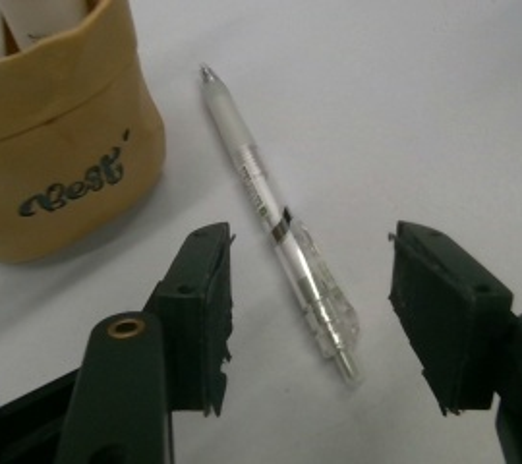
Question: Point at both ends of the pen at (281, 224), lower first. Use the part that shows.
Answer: (363, 380) and (199, 68)

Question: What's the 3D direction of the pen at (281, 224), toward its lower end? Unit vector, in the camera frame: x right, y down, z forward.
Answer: (0.41, 0.82, -0.39)

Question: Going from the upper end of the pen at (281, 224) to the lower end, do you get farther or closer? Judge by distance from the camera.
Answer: closer

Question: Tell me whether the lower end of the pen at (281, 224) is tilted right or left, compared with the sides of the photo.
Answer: right

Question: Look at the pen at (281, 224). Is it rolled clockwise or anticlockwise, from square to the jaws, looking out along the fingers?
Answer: anticlockwise

